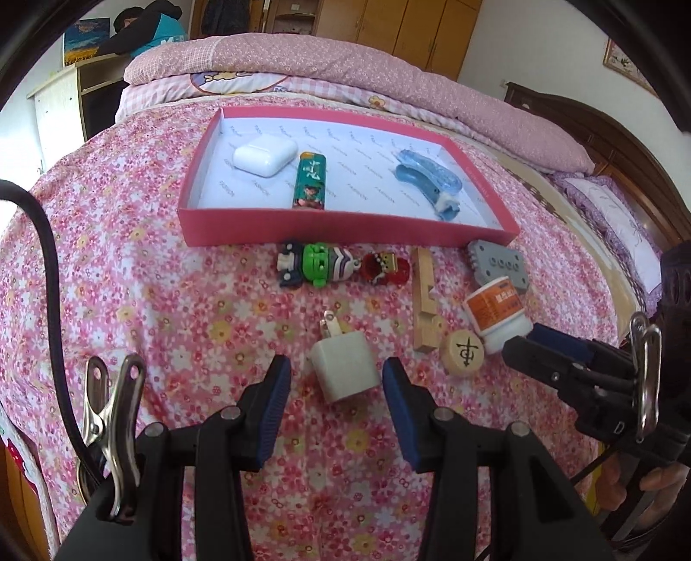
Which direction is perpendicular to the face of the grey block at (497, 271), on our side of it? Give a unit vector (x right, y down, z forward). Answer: [0.22, -0.44, -0.87]
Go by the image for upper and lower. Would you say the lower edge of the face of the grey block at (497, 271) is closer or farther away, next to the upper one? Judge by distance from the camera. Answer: closer
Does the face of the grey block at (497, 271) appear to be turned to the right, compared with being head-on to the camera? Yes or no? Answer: yes
